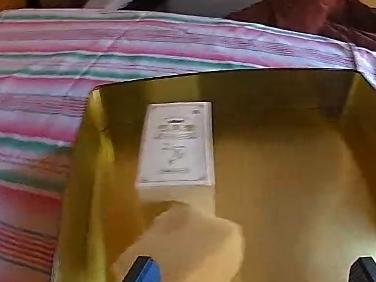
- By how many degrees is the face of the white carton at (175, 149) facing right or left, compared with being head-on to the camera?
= 7° left.
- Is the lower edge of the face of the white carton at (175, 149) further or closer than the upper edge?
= Closer.
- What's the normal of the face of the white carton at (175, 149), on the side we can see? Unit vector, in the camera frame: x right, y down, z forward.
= (-0.05, -0.75, -0.65)
